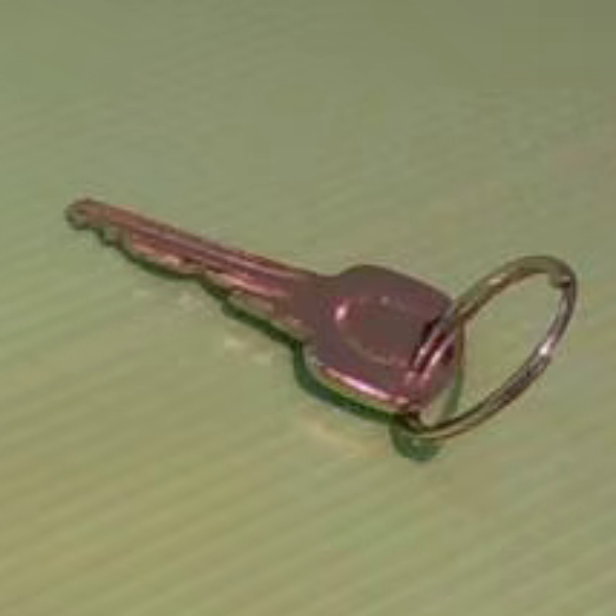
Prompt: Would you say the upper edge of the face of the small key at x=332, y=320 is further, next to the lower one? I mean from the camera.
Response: Yes

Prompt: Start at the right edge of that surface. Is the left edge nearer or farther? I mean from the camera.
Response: Nearer

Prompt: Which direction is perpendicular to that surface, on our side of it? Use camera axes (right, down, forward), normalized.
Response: x=0.35, y=-0.70, z=-0.62

